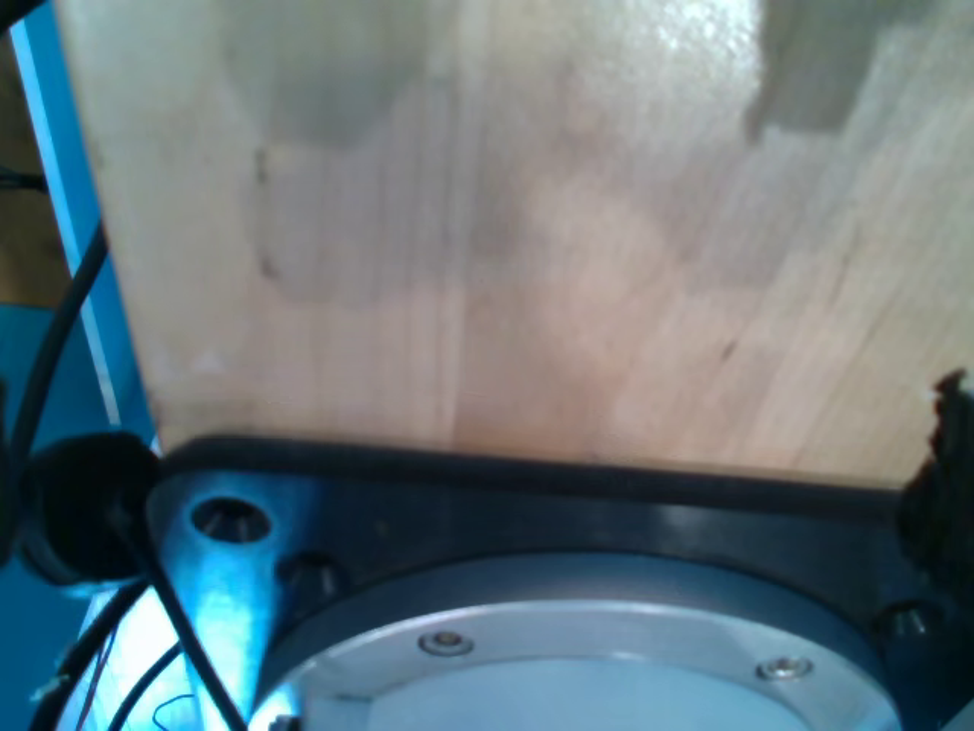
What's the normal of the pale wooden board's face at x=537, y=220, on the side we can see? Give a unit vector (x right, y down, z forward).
(-0.03, 0.68, -0.73)
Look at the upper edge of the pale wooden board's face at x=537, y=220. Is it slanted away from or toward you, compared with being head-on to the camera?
toward me
